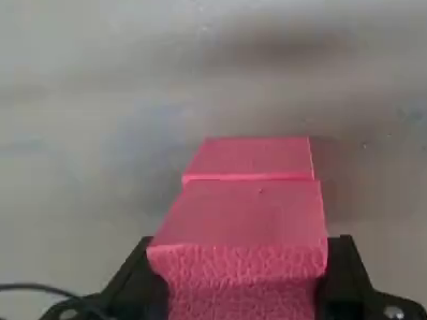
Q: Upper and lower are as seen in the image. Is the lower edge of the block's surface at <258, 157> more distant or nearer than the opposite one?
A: nearer
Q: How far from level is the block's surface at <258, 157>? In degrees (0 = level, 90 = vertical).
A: 90°
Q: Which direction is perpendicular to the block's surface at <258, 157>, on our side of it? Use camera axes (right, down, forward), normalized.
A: (-0.07, -0.94, -0.32)
